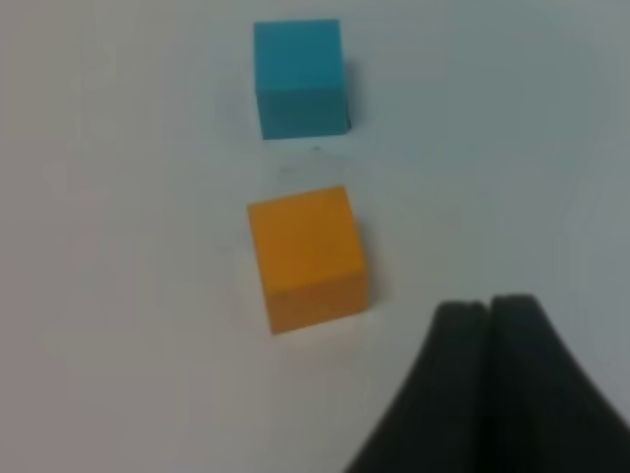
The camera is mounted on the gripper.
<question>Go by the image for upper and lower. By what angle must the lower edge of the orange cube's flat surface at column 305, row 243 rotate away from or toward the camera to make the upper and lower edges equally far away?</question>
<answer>Turn it 28° away from the camera.</answer>
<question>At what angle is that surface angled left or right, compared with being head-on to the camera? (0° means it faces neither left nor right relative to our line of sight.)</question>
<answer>1° left.</answer>
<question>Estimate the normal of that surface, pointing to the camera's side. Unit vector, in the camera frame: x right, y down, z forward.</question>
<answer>x=-0.01, y=-0.47, z=-0.88</answer>
